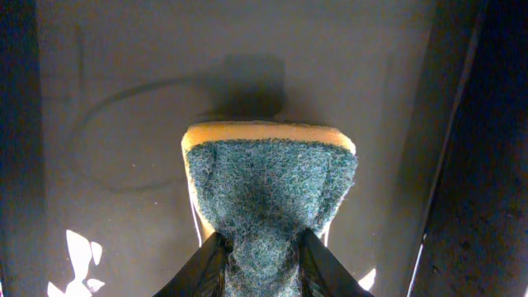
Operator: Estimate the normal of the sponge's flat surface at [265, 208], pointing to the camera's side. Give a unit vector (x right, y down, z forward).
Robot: x=0.04, y=0.22, z=-0.97
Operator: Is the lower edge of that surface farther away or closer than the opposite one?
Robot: Farther away.
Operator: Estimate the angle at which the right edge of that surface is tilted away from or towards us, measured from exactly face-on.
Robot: Away by 3 deg.
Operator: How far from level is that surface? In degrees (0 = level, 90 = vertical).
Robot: 1 deg.
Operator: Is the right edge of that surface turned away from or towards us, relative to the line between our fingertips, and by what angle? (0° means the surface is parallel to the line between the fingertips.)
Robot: Away by 3 deg.
